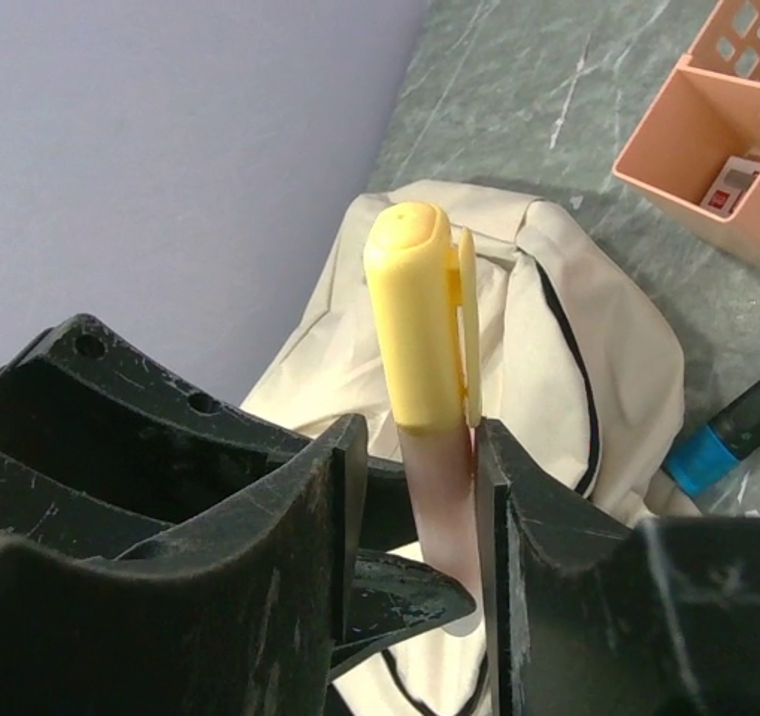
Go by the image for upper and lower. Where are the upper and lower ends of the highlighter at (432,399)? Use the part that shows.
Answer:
(408,202) and (457,604)
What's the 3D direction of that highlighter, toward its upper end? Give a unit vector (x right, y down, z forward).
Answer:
x=-0.14, y=-0.82, z=-0.55
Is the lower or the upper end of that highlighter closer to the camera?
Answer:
Upper.
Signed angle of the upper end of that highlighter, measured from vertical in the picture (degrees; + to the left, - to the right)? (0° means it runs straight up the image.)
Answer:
7
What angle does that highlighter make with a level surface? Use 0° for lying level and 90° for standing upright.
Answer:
39 deg.
